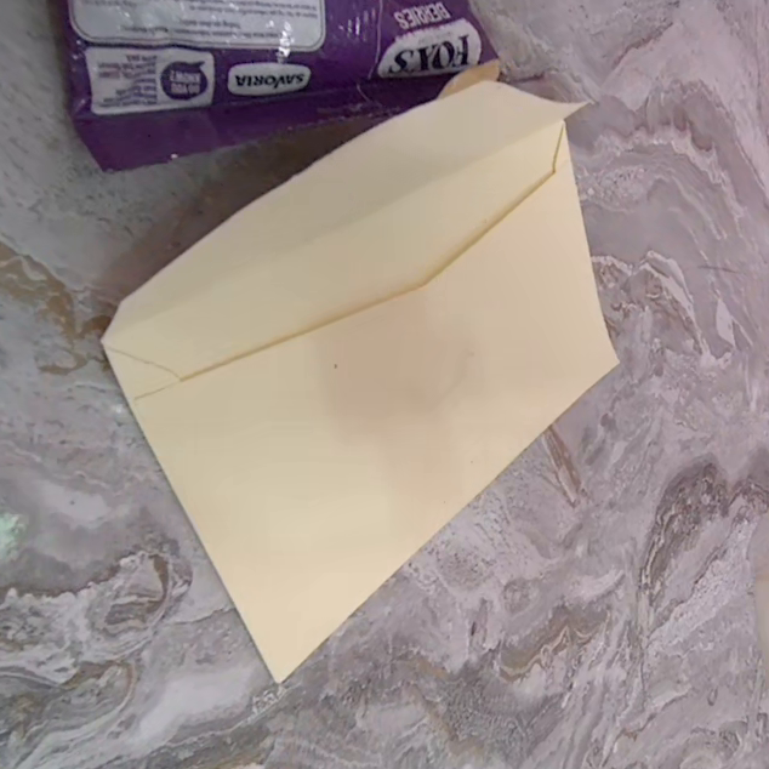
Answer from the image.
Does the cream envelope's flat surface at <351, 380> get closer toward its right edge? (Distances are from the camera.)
no

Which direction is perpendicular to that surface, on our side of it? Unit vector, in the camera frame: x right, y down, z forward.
x=0.67, y=0.02, z=-0.74

